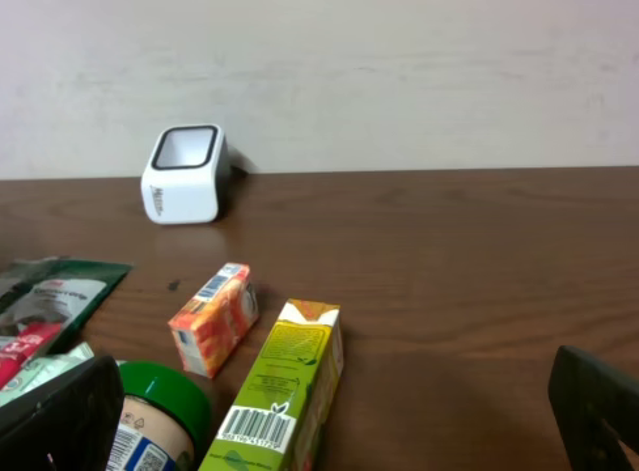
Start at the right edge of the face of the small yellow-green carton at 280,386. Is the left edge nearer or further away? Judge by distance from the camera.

Further away.

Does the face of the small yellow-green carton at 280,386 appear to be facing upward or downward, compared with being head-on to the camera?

Upward.

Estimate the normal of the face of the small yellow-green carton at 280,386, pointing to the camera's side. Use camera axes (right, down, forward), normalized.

(-0.08, -0.85, -0.52)

